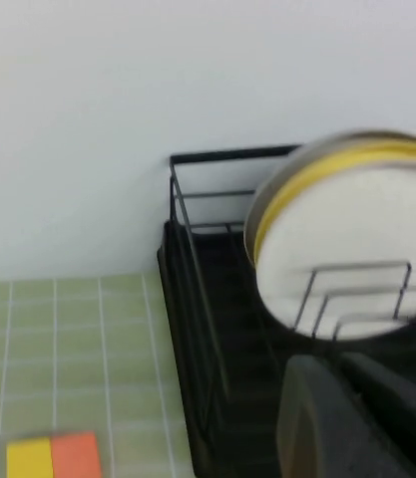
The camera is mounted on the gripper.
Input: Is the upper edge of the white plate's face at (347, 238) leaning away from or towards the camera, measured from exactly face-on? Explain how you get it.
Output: Normal (right, down, forward): x=0.16, y=0.51, z=-0.84
Result: Towards the camera.
